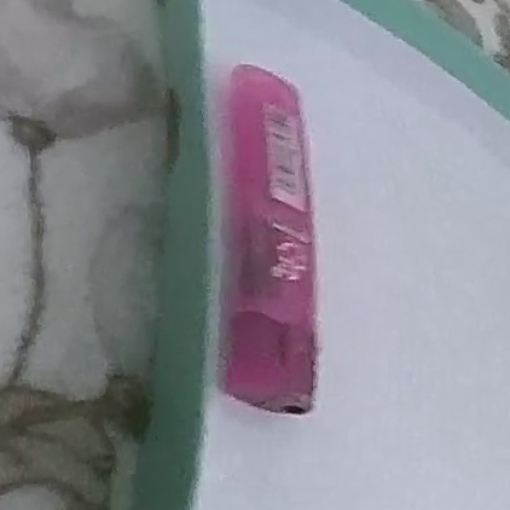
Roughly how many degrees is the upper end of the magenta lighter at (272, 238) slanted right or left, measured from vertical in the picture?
Left by 2 deg

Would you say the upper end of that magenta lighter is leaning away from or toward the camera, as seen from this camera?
Away

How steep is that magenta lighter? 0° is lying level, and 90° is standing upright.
1 deg

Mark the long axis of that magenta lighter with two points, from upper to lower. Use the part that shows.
(256, 65) and (268, 412)

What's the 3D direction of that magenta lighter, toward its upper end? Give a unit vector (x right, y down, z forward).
x=0.03, y=-0.87, z=0.50

